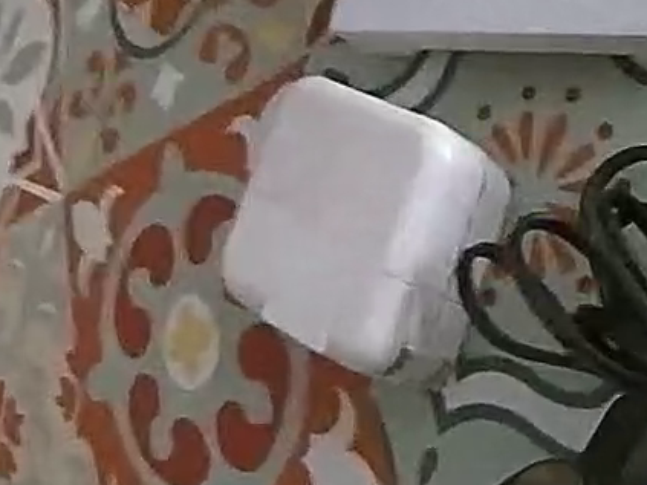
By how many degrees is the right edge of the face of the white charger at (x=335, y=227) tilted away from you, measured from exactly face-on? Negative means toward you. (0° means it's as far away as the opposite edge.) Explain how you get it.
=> Normal (right, down, forward): [-0.60, -0.23, -0.77]
Result: -37
